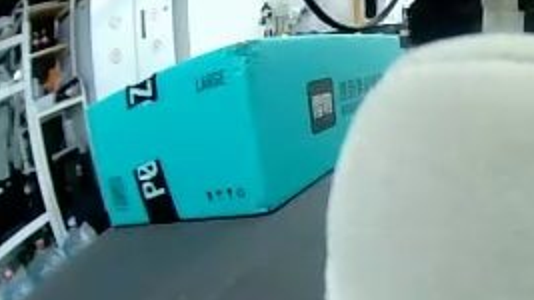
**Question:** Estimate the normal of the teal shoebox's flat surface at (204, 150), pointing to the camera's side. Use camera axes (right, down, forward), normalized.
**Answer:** x=-0.54, y=0.27, z=-0.79

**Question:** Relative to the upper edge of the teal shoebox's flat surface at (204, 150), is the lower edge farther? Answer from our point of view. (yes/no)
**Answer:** yes

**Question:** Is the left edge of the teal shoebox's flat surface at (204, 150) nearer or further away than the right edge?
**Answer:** further away

